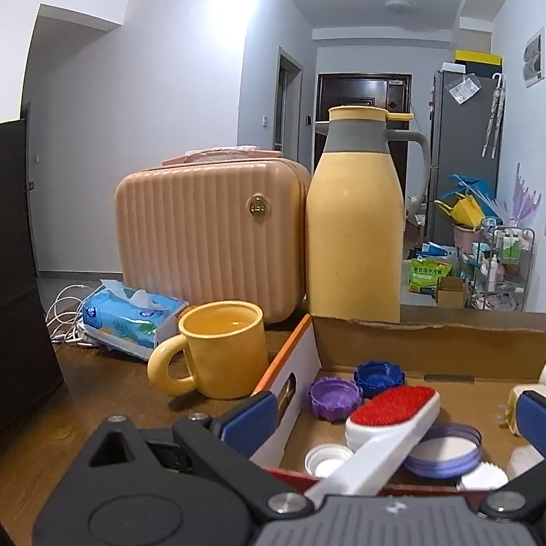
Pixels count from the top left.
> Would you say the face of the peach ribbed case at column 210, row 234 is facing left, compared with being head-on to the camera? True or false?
true
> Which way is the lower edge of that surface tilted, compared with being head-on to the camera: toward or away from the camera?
away
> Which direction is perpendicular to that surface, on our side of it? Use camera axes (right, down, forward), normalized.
x=-0.28, y=0.28, z=-0.92
